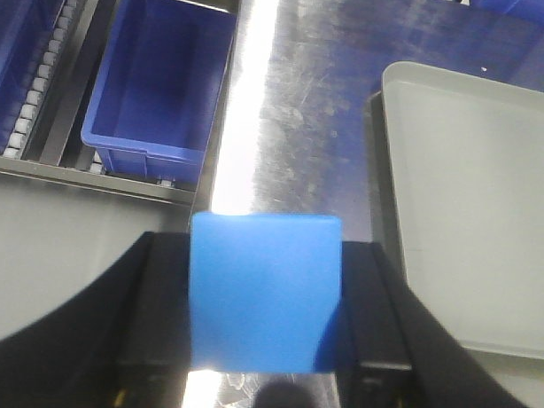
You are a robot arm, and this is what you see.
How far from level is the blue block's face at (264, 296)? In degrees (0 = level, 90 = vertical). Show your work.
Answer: Normal (right, down, forward): (0.13, 0.03, -0.99)
Up: (0.23, -0.46, -0.86)
Result: 30 degrees.
